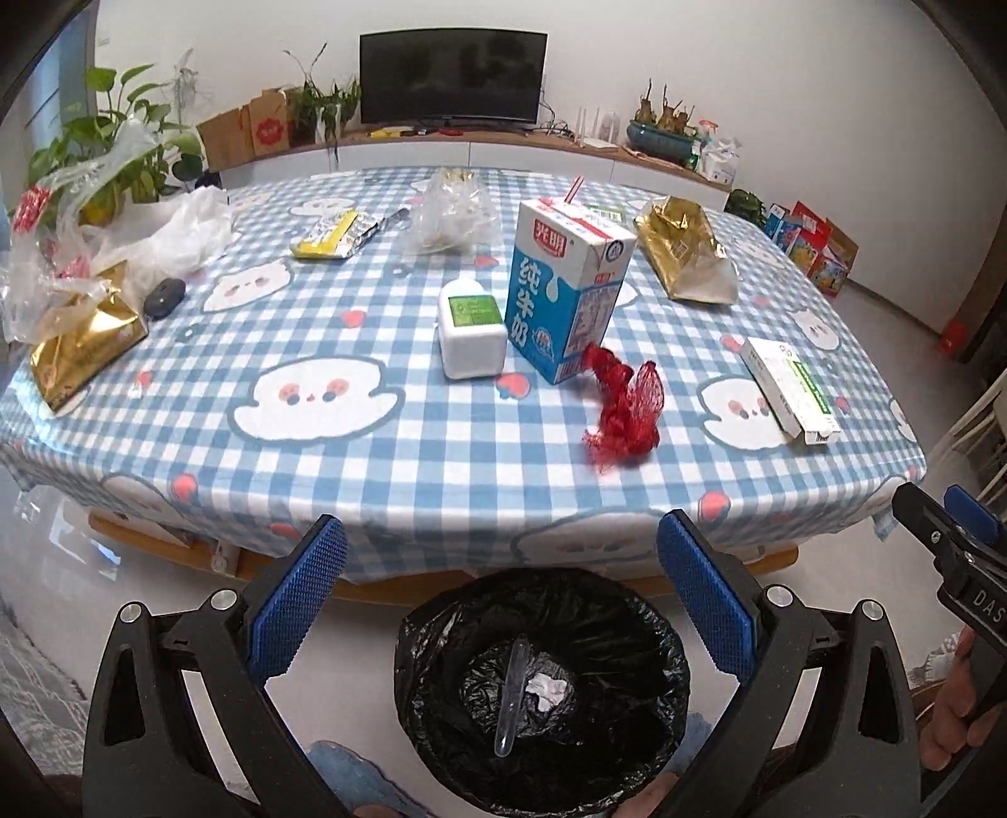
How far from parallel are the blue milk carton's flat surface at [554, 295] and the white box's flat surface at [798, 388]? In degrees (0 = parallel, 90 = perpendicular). 88°
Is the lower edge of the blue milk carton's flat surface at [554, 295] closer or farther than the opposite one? farther
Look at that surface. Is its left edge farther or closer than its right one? farther
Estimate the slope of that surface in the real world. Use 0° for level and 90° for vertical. 88°
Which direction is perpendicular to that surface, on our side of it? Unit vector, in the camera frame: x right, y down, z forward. [-0.84, 0.35, -0.42]
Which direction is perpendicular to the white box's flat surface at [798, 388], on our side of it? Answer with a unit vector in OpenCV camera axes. [0.07, -0.64, -0.76]
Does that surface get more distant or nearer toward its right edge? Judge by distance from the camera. more distant
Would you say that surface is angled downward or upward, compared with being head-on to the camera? up
